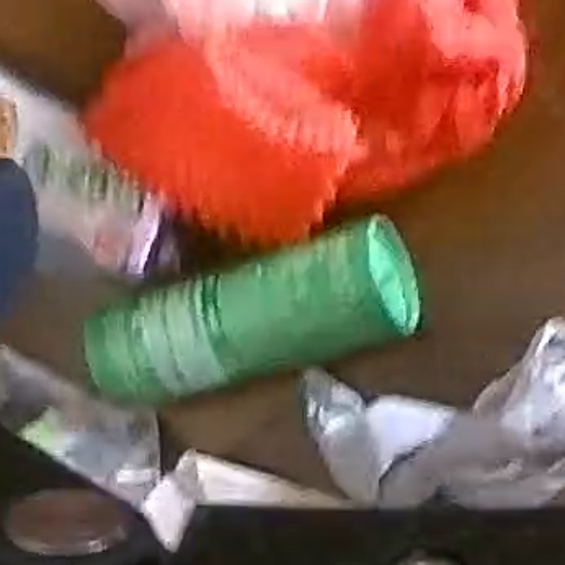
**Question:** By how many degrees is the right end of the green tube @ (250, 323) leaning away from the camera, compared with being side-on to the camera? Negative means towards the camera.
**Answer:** -21

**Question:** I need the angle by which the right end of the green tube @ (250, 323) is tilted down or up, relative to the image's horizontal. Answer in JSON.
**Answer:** {"direction": "up", "degrees": 19}

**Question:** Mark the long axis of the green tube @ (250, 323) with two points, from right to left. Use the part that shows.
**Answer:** (415, 264) and (84, 376)

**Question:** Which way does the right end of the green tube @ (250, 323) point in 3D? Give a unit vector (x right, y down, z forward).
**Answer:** x=0.89, y=-0.32, z=-0.32

